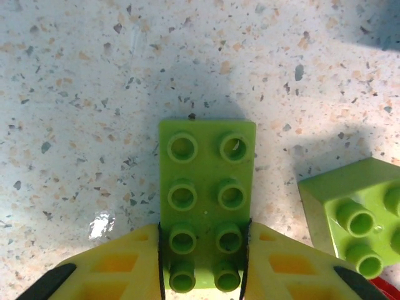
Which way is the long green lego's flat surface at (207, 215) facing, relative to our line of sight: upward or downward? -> downward
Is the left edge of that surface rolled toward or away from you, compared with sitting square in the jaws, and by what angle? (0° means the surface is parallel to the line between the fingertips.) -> toward me by 4 degrees
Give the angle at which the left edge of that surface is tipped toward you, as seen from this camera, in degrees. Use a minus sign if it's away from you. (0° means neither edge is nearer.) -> 5
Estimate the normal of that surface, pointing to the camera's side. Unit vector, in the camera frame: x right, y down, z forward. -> [0.05, 0.22, -0.97]
